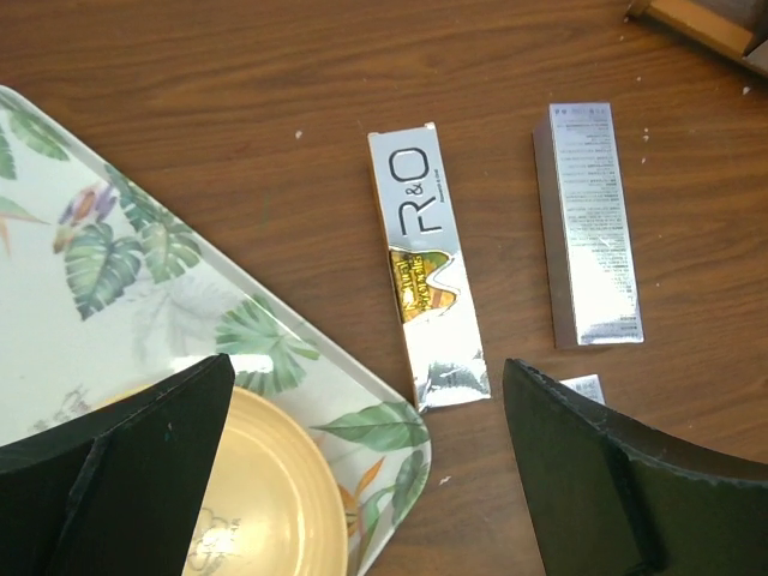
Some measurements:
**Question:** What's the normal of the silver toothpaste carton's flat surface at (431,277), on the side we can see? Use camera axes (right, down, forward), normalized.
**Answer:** [-0.04, -0.20, -0.98]

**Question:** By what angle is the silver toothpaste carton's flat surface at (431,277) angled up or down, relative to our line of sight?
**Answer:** 13 degrees up

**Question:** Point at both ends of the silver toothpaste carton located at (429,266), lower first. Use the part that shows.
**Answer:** (462,403) and (395,127)

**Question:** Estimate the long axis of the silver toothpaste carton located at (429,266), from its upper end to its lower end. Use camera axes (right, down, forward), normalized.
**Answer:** [0.21, 0.96, -0.20]

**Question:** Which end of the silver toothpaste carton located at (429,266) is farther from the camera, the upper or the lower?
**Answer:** upper

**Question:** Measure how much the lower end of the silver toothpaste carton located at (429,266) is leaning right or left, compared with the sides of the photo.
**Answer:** 14 degrees right

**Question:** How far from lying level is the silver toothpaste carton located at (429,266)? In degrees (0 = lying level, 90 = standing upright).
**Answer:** 1 degree

